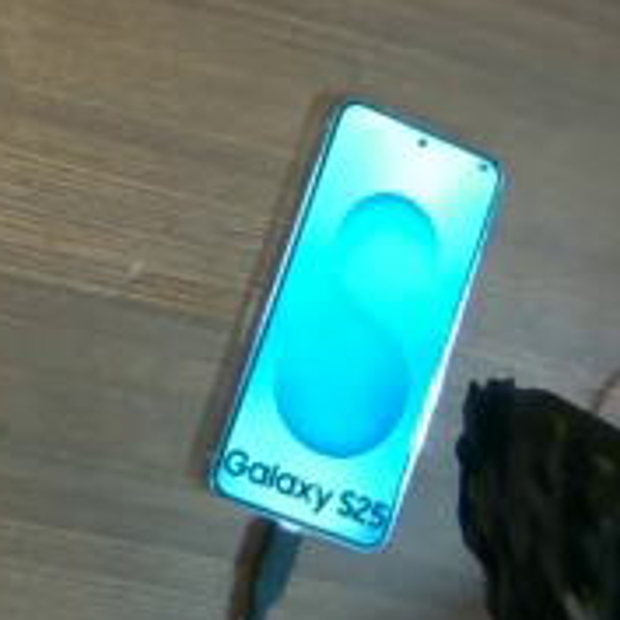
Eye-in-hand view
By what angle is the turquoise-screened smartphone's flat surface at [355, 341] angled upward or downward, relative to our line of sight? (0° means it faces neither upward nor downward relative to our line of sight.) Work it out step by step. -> Normal (right, down, forward): (0.45, 0.13, -0.89)
Result: down by 10 degrees
